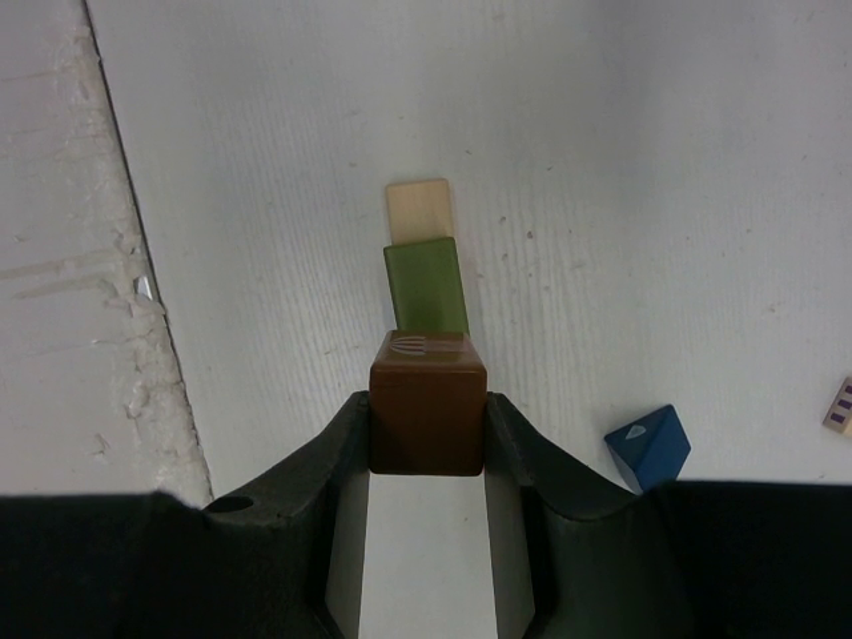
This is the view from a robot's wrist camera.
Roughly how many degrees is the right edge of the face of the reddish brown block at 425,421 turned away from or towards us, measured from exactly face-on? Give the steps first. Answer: Normal (right, down, forward): x=0.00, y=0.07, z=-1.00
Result: 0°
